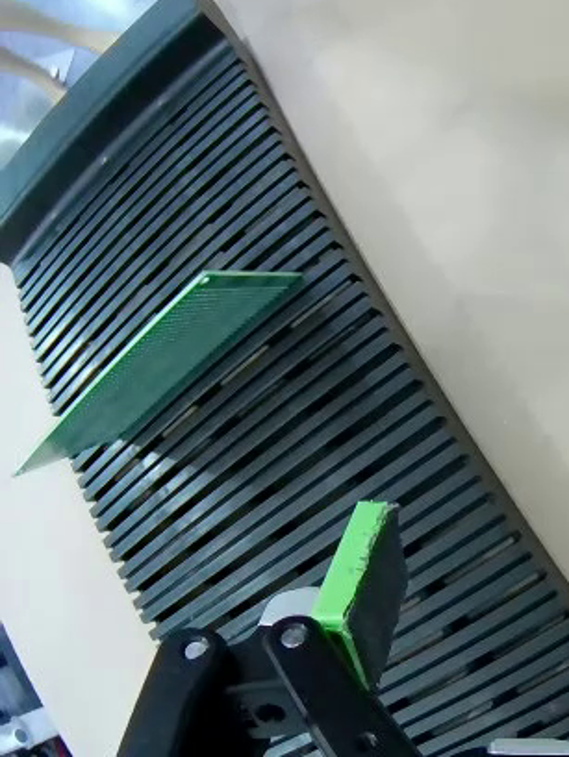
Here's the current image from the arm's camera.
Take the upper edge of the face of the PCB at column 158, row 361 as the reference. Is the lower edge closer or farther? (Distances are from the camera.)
farther
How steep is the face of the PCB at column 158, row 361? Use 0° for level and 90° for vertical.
79 degrees
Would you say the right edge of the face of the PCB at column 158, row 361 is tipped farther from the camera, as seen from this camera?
yes
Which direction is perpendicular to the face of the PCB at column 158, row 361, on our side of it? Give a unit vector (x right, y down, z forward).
x=0.54, y=0.83, z=-0.16
